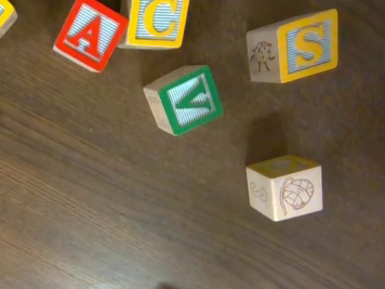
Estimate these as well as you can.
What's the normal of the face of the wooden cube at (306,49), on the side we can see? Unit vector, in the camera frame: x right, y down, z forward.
x=0.36, y=0.20, z=-0.91
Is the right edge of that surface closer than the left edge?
no
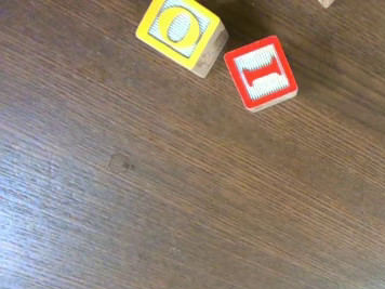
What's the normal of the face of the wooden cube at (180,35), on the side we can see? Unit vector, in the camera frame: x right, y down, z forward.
x=-0.25, y=0.04, z=-0.97
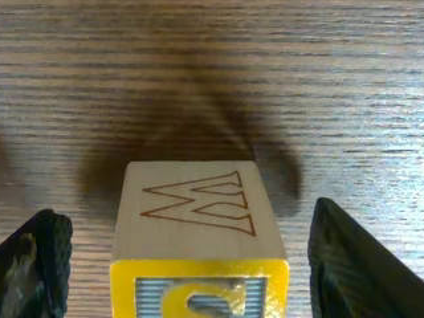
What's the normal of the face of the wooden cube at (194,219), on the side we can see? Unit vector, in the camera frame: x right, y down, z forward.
x=0.03, y=-0.84, z=-0.54
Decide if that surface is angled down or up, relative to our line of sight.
up
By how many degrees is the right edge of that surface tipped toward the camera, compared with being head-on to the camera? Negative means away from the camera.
-1
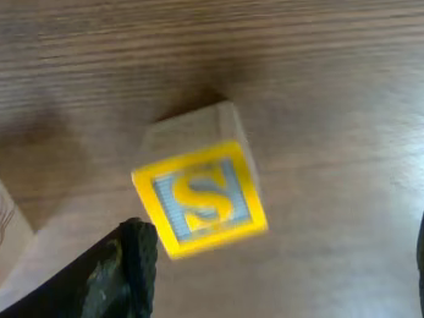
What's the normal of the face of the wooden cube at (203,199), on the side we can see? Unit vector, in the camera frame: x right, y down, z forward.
x=0.00, y=0.45, z=-0.89
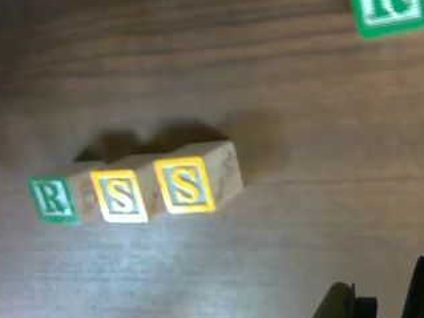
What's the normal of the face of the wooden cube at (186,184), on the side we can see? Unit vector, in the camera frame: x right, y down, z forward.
x=-0.52, y=0.30, z=-0.80
